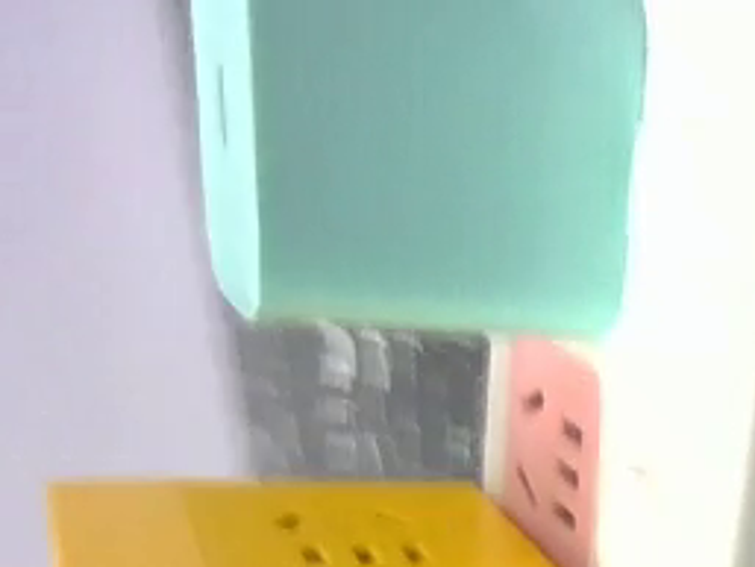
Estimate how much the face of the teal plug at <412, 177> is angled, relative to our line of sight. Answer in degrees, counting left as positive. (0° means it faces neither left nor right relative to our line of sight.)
-15
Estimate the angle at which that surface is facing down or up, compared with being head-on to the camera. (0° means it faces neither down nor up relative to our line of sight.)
6 deg down
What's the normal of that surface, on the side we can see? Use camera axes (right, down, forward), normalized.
(0.23, 0.16, -0.96)
